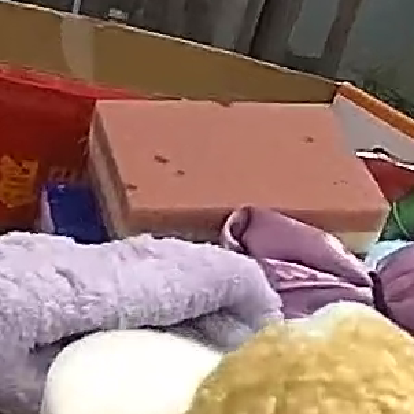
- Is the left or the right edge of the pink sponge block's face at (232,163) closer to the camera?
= The left edge.
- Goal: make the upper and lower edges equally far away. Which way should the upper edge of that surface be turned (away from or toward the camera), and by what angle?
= Turn it toward the camera by 59 degrees.
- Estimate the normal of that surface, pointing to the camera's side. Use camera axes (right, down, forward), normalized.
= [0.18, -0.81, -0.55]
